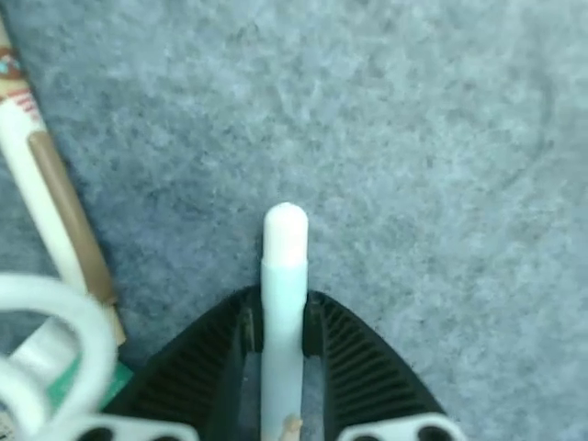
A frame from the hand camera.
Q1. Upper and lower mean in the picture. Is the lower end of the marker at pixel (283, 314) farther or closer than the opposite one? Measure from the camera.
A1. farther

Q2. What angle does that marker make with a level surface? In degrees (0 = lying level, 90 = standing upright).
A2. 2°

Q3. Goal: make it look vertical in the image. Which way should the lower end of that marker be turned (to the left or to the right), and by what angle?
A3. turn it 2° to the right

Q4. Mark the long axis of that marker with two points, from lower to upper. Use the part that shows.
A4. (279, 440) and (286, 203)

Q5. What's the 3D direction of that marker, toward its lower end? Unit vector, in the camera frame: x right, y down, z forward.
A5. x=-0.03, y=0.95, z=0.30

